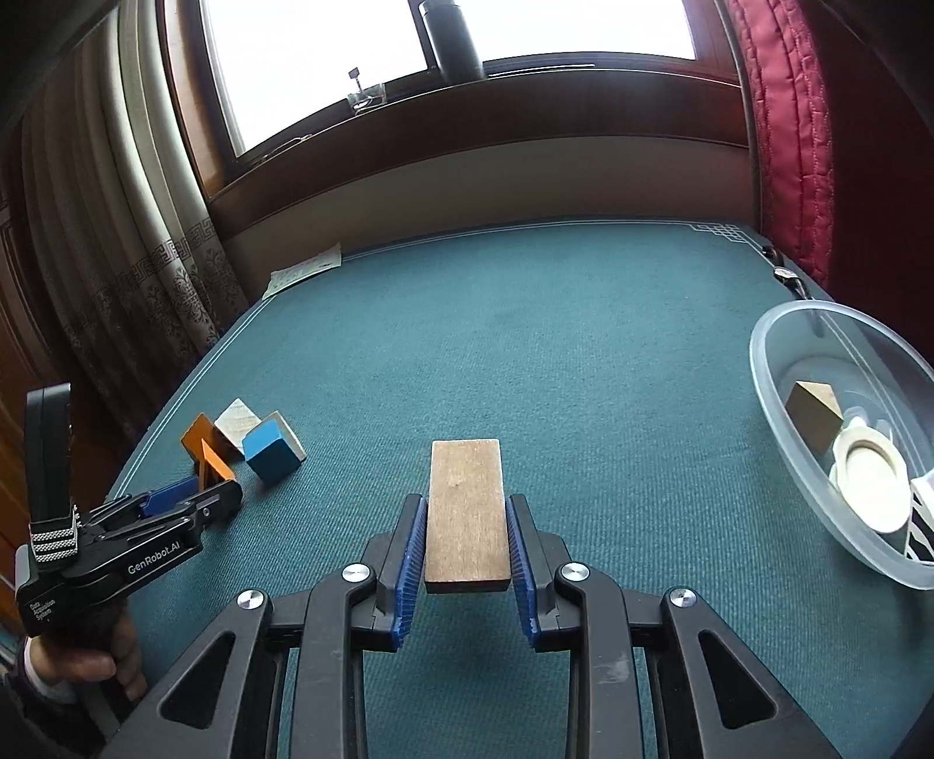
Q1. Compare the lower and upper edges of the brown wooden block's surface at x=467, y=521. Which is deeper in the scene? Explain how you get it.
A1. Normal (right, down, forward): [-0.08, -0.74, -0.66]
Result: The upper edge

